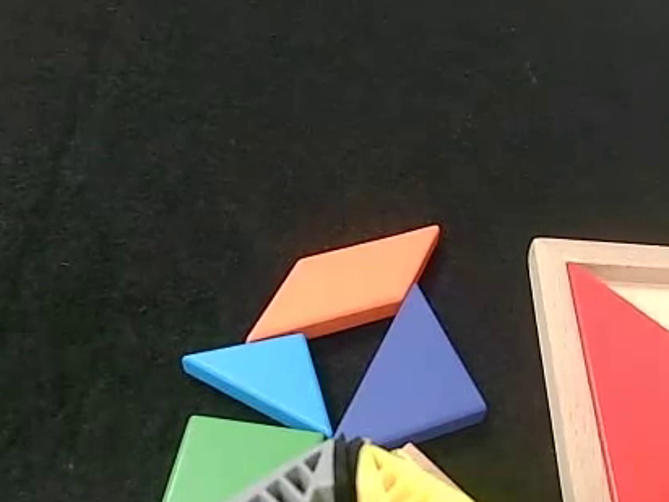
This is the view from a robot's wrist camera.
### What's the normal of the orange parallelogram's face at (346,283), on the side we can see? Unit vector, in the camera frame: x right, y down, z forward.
[-0.01, -0.71, -0.70]

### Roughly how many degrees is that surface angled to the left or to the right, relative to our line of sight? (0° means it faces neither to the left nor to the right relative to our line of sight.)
0°

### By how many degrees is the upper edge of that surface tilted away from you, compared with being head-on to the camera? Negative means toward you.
43

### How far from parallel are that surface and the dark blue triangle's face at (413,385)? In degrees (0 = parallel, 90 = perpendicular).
5°

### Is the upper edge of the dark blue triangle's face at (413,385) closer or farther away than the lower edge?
farther away

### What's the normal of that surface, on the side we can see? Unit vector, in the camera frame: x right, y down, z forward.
[0.03, -0.65, -0.76]

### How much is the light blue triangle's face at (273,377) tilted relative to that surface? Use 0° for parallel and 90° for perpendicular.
2°

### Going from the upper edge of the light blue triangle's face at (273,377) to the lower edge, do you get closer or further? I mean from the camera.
closer

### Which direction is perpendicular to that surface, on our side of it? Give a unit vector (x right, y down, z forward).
[0.01, -0.66, -0.75]

